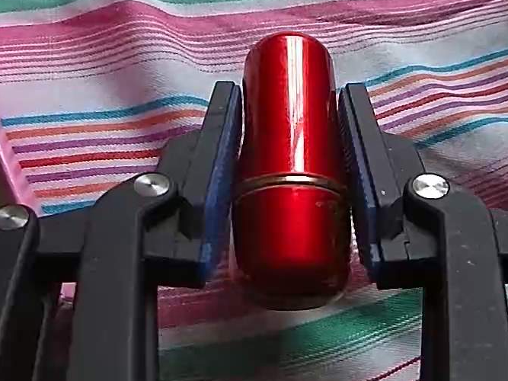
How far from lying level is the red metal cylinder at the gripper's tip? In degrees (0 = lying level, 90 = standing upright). 4°
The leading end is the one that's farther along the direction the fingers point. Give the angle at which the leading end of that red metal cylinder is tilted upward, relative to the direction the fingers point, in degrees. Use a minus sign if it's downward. 29
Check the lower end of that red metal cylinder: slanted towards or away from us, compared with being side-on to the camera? Towards
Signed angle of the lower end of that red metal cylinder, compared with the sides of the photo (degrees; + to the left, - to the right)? 0
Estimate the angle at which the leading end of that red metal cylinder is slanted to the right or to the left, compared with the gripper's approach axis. 0°
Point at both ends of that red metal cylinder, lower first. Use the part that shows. column 292, row 308 and column 290, row 33
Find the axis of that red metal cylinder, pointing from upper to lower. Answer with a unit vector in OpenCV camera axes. (-0.04, 0.95, -0.32)
